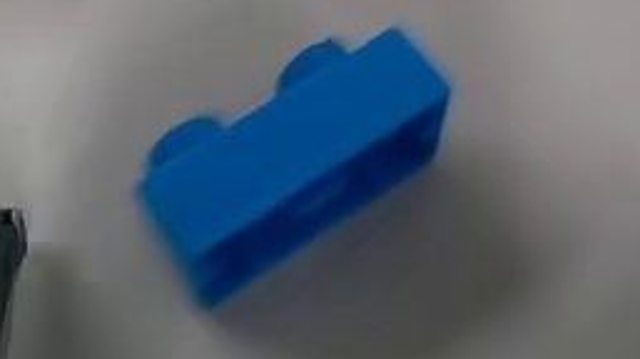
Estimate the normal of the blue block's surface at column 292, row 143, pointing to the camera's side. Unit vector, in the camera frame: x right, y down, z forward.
x=0.01, y=-0.38, z=-0.93
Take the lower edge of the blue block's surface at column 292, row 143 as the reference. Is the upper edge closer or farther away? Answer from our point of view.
farther away
